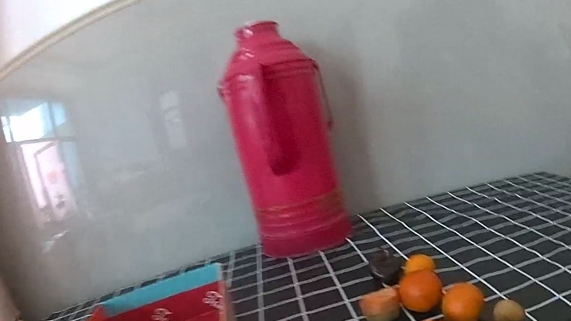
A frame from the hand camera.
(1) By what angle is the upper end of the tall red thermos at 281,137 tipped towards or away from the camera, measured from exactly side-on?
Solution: 2 degrees towards the camera
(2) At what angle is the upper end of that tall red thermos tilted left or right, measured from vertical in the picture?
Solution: 11 degrees left
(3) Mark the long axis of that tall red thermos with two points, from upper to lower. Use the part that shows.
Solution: 260,21 and 305,255
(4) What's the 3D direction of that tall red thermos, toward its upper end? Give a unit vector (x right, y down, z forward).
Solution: x=-0.20, y=-0.98, z=-0.10
